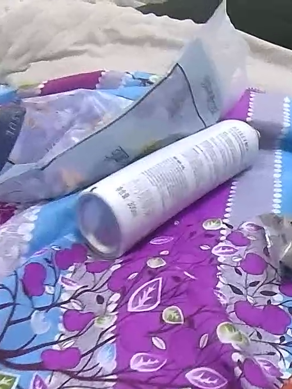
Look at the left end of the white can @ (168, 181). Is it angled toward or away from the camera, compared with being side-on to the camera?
toward

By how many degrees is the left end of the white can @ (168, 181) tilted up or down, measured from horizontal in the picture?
31 deg down

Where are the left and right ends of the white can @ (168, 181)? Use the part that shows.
(84, 238) and (257, 133)

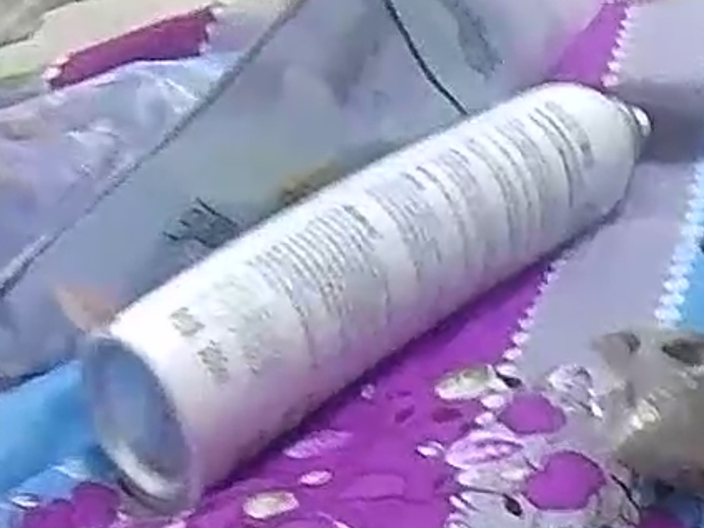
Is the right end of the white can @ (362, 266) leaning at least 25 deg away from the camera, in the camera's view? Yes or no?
yes

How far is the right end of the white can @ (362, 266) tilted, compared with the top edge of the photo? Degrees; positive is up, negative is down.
34

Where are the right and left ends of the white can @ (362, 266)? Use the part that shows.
(638, 108) and (110, 459)

